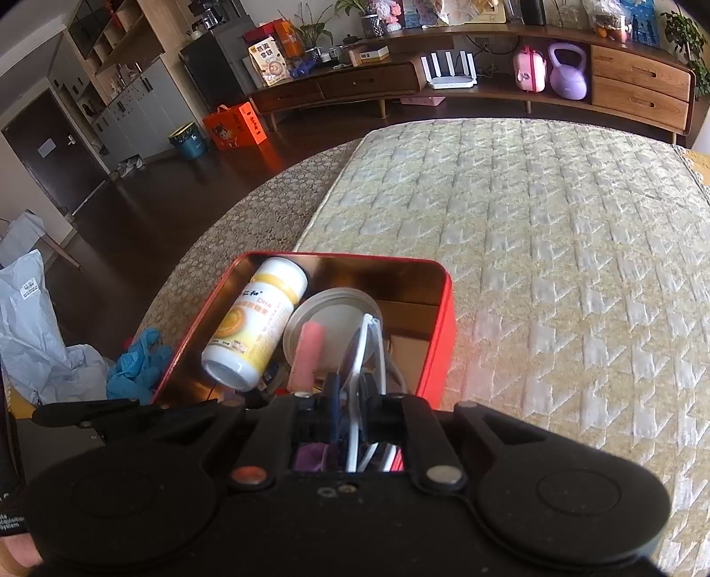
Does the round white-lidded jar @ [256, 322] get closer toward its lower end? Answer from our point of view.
Yes.
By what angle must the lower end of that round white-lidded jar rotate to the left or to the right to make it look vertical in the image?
Turn it 30 deg to the right.
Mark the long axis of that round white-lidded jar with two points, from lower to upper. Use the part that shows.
[222, 383] and [292, 261]
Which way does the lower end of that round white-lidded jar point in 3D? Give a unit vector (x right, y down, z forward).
x=-0.27, y=0.70, z=-0.66
